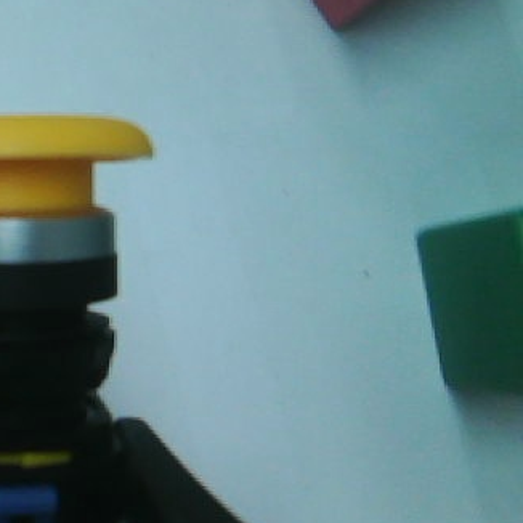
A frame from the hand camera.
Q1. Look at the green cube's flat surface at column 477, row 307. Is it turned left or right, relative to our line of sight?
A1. Left

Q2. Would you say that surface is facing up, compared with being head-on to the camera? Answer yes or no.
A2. No

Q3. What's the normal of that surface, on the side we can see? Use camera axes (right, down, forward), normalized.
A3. [-0.93, 0.16, -0.33]

